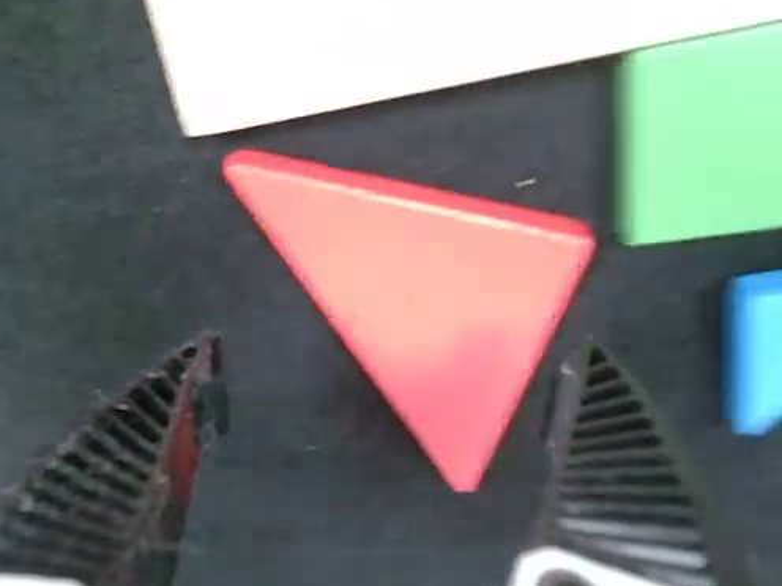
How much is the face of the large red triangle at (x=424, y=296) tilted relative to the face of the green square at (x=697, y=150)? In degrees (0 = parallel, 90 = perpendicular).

2 degrees.

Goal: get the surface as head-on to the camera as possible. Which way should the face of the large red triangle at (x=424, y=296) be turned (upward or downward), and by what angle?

Turn it upward by 32 degrees.

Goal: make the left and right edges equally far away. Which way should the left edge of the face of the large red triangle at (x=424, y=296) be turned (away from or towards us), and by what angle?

Turn it away from us by 2 degrees.

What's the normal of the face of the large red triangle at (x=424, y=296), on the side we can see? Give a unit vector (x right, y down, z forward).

x=-0.01, y=0.53, z=-0.85

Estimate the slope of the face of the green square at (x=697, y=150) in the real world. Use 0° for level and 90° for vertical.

1 degree.

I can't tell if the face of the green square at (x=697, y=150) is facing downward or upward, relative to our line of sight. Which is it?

Downward.

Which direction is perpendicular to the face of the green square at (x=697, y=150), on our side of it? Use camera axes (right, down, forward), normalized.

x=0.03, y=0.52, z=-0.85

